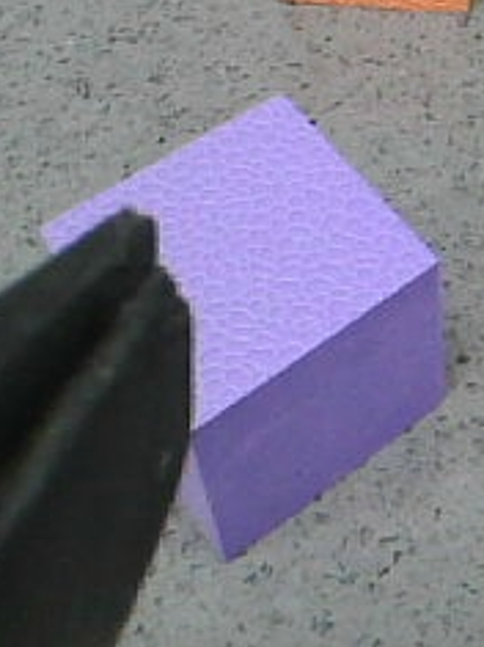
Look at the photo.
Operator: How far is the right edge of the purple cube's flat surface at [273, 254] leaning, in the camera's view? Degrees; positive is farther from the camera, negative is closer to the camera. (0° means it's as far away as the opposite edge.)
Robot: -7
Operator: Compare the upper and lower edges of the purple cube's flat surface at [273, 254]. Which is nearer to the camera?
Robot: The lower edge
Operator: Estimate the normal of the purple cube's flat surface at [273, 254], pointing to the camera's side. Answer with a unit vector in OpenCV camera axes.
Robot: [-0.12, -0.52, -0.85]
